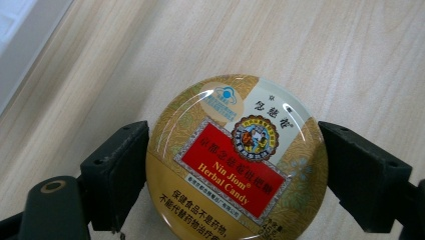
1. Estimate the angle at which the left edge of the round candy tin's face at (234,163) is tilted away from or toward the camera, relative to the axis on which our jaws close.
toward by 1 degree
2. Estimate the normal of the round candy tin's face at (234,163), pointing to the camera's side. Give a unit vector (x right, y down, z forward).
(0.02, -0.14, -0.99)
